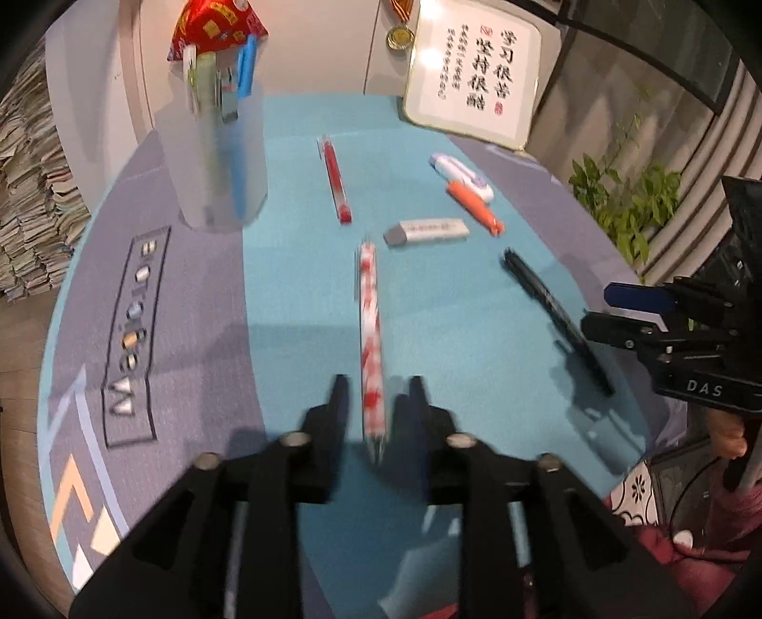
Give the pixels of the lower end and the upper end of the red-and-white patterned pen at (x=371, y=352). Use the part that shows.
(x=377, y=463) and (x=366, y=242)
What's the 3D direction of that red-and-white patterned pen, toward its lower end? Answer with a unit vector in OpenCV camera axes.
(0.06, 0.84, -0.54)
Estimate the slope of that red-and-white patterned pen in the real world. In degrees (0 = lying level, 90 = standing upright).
0 degrees
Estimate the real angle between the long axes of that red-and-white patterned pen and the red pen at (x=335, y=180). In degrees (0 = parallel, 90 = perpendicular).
11 degrees
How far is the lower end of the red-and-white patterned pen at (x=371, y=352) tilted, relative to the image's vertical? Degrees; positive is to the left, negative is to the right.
-3
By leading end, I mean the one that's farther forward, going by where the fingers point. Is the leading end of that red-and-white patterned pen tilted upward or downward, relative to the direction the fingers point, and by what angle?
up by 42 degrees
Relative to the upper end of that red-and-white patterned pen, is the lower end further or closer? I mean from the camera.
closer
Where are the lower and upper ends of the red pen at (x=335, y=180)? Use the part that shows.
(x=347, y=225) and (x=324, y=137)
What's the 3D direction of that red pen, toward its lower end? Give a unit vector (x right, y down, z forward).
(0.25, 0.83, -0.50)
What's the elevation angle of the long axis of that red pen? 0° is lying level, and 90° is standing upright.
0 degrees
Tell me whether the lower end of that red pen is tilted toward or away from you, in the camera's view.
toward
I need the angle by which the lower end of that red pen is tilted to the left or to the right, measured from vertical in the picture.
right by 15 degrees
